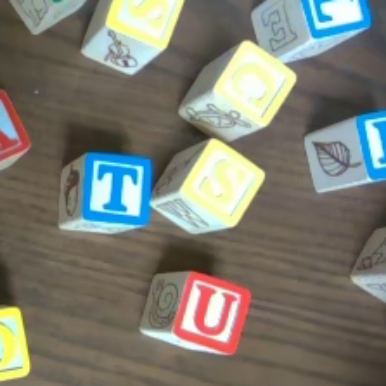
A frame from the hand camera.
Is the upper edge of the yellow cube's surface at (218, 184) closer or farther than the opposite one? farther
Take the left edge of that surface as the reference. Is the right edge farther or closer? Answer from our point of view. farther
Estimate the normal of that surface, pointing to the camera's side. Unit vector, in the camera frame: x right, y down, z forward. (0.52, -0.16, -0.84)
